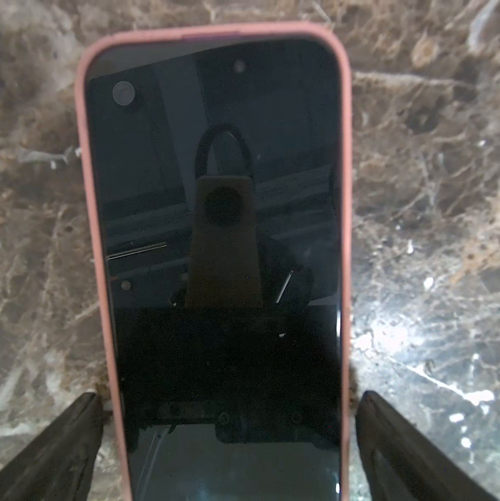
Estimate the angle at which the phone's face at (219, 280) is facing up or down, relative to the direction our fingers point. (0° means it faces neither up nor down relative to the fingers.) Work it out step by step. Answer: Normal (right, down, forward): x=0.10, y=0.15, z=-0.98
Fingers: x=-0.08, y=-0.45, z=0.89
Result: Up by 18°.
